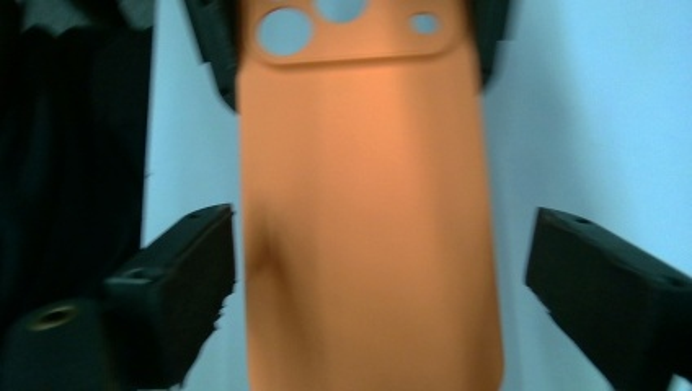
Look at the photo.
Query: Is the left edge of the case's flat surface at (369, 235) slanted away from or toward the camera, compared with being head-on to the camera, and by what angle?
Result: 4° toward
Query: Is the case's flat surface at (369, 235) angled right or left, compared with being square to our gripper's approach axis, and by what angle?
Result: 1° left
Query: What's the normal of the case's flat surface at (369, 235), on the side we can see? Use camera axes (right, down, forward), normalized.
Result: x=0.00, y=-0.12, z=-0.99
